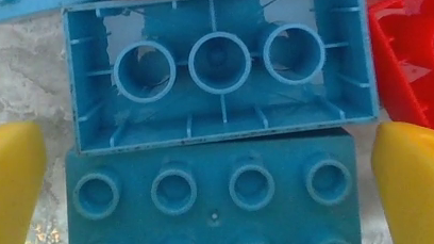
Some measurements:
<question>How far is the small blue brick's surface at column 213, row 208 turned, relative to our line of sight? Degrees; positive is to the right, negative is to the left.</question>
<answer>2</answer>
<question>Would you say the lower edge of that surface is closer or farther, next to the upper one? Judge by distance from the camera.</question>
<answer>farther</answer>
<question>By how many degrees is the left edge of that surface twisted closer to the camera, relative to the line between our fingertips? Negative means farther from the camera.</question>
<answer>1</answer>
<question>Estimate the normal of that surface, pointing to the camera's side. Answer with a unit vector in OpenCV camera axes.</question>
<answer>(0.04, 0.18, -0.98)</answer>
